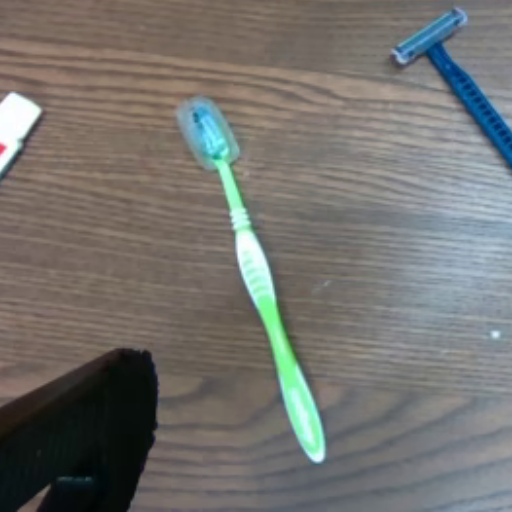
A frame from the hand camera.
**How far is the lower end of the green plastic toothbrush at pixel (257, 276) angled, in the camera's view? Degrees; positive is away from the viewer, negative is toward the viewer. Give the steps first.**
Ends: lower (318, 463); upper (199, 96)
Axis, upper to lower (right, down, forward): [0.31, 0.95, -0.08]
Result: -3

